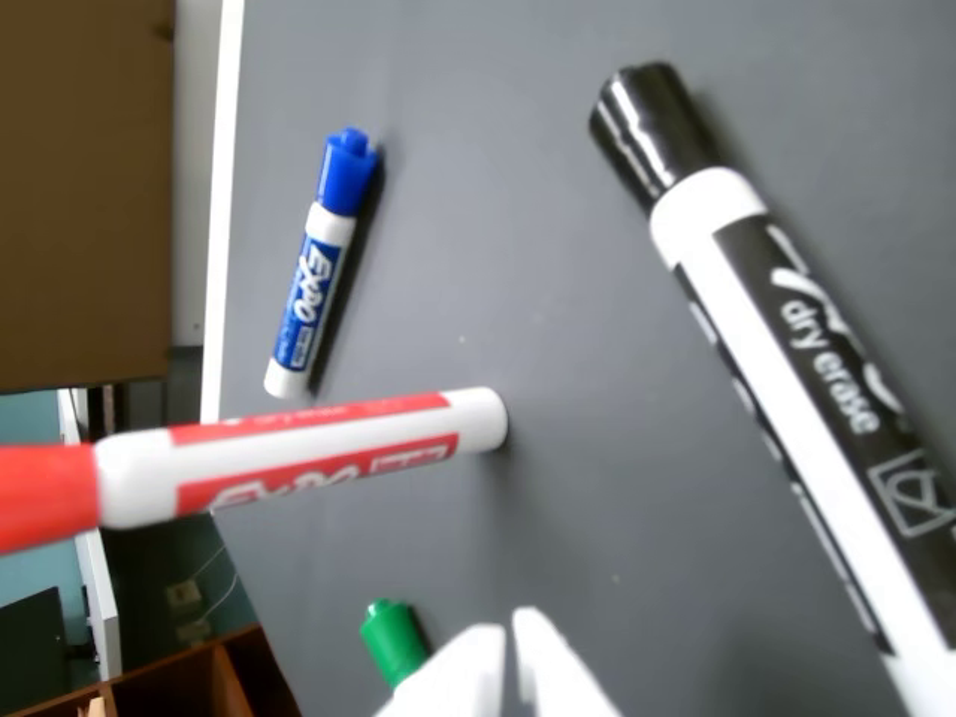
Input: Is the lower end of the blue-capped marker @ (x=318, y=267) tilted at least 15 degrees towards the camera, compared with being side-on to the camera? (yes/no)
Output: No.
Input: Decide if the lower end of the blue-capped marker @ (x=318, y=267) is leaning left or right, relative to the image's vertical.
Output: Left.
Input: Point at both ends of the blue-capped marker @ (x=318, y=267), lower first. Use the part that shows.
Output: (x=282, y=398) and (x=355, y=128)
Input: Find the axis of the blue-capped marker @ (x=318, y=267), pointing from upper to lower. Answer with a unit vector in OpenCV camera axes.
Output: [-0.40, 0.74, 0.55]
